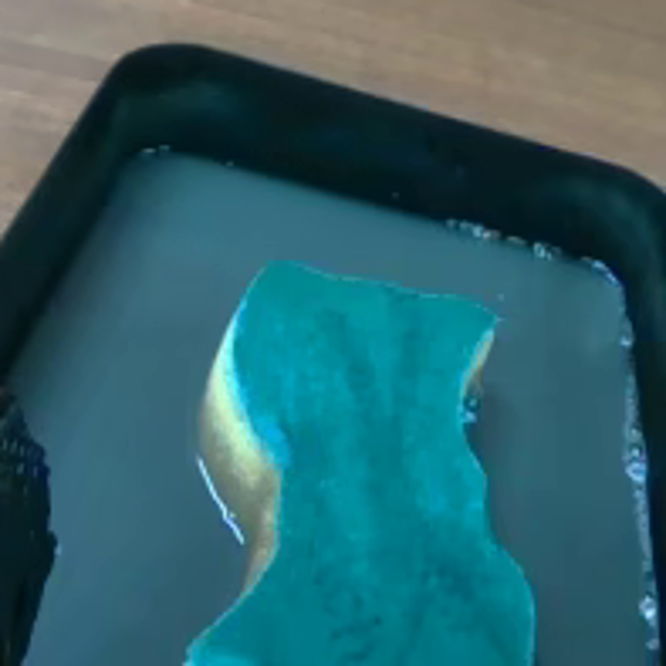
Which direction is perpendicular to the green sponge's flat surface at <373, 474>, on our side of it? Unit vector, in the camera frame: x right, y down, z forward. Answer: [0.22, -0.67, -0.71]
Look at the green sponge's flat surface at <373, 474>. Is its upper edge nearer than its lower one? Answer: No.
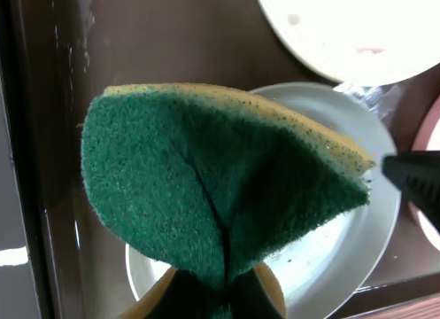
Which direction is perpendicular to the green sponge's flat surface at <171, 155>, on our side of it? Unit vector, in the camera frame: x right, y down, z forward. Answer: [-0.06, 0.20, -0.98]
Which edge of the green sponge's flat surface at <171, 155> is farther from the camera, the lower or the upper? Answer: The lower edge.
